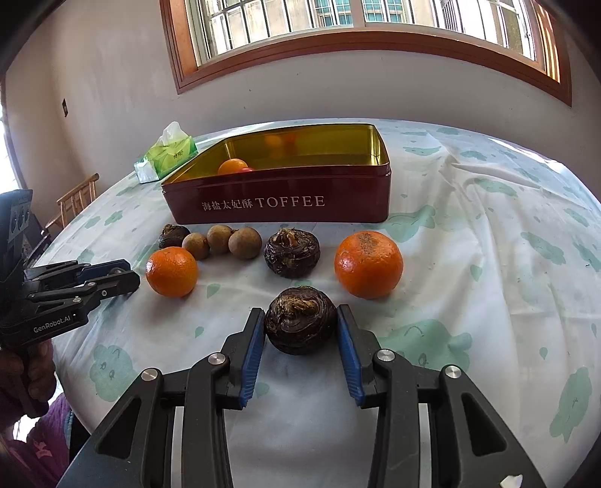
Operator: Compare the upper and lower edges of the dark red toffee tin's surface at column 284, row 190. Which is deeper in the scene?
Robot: Lower
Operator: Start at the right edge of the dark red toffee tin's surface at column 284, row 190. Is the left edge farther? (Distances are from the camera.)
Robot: Yes
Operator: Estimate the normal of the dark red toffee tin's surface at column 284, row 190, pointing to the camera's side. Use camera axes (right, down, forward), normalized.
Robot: x=-0.21, y=0.62, z=-0.75
